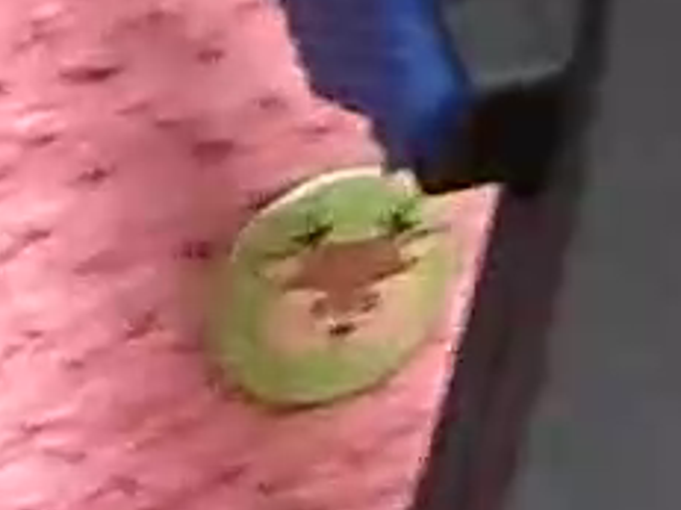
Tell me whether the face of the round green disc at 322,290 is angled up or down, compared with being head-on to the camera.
Down
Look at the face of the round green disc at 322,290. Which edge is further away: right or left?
The right edge
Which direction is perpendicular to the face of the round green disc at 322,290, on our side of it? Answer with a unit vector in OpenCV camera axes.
x=0.50, y=0.32, z=-0.80
